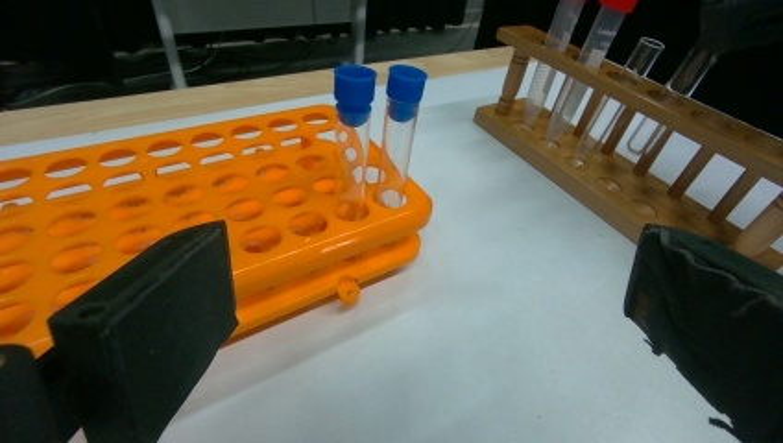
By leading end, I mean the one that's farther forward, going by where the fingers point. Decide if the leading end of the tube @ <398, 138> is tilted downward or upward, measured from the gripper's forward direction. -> Down
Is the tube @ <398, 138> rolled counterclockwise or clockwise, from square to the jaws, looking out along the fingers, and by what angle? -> CW by 6°
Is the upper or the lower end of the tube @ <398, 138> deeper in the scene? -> Lower
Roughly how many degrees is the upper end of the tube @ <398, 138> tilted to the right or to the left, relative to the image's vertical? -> Right by 7°
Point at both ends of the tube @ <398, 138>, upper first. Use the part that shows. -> <407, 65> and <389, 207>
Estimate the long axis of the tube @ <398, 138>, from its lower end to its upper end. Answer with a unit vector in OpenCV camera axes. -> x=0.10, y=-0.74, z=-0.67
